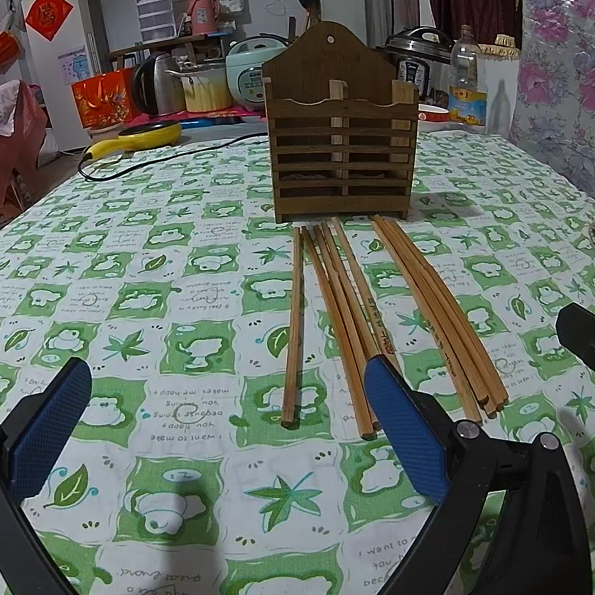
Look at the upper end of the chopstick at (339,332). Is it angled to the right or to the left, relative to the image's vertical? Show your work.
Ends: upper (304,227); lower (368,438)
Result: To the left
